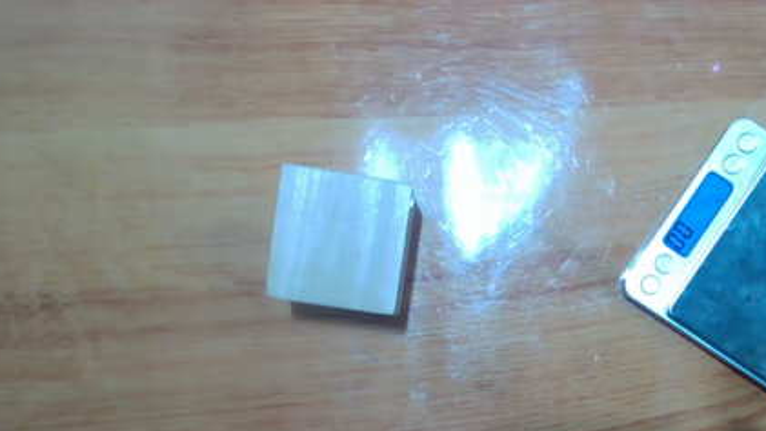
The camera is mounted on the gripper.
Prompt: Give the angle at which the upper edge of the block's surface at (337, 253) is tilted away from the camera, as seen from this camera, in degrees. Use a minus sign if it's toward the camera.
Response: 7

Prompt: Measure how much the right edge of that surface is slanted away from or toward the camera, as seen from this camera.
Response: toward the camera by 9 deg

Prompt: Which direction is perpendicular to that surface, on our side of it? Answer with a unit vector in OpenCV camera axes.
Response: [-0.11, -0.16, -0.98]

